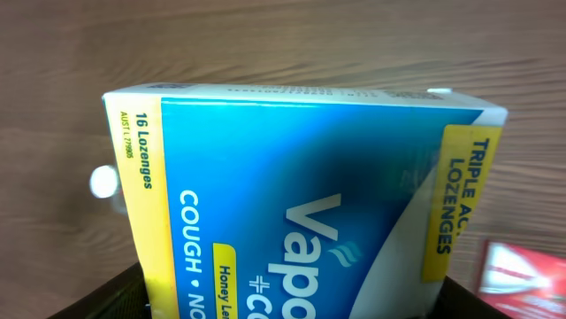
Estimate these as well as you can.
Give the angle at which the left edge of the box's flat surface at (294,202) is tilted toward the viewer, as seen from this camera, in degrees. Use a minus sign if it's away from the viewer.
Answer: -3
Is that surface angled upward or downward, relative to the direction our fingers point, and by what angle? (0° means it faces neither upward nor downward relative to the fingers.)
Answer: 6 degrees upward.
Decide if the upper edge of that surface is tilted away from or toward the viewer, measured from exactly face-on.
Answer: Toward the viewer.
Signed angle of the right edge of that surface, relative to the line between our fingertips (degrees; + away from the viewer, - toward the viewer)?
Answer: -5
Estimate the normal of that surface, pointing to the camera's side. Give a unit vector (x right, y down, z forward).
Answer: (-0.09, 0.31, -0.95)
